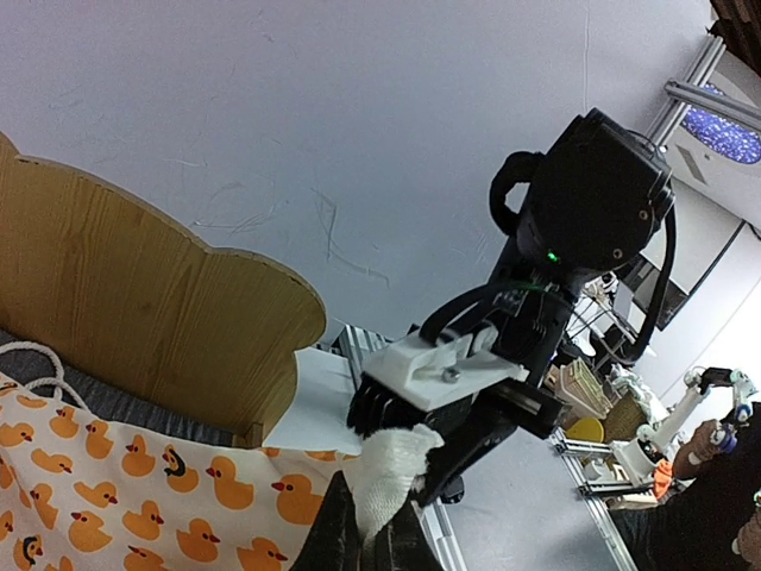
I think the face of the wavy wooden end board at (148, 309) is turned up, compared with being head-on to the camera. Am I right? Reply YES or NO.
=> NO
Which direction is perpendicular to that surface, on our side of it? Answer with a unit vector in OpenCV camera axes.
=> x=0.15, y=0.55, z=-0.82
